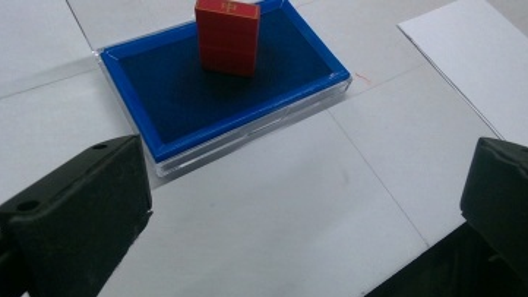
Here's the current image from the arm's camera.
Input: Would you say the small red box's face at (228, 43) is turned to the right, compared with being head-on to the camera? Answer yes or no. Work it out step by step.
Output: Normal (right, down, forward): x=-0.11, y=0.80, z=-0.59
Result: No.
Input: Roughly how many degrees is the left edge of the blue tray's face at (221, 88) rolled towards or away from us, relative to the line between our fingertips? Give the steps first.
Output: Normal (right, down, forward): x=0.08, y=-0.49, z=-0.87
Line between the fingertips: x=1.00, y=0.00, z=-0.06
Result: Towards by 8°.
